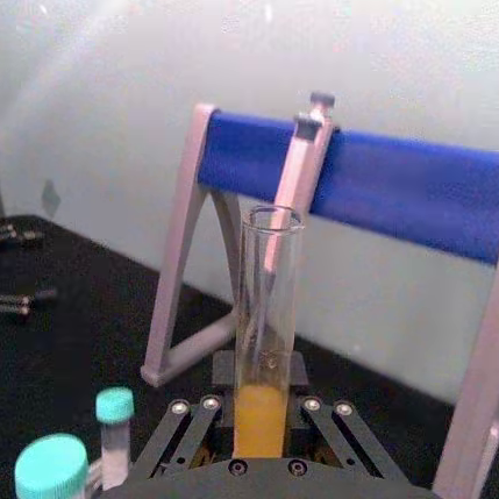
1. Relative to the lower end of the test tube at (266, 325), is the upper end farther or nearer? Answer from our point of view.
nearer
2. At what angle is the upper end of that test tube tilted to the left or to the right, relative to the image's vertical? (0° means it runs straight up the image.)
to the right by 4 degrees
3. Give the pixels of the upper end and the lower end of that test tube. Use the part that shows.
(275, 205) and (257, 458)
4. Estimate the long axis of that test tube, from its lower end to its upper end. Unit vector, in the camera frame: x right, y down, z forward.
[0.05, -0.91, -0.40]
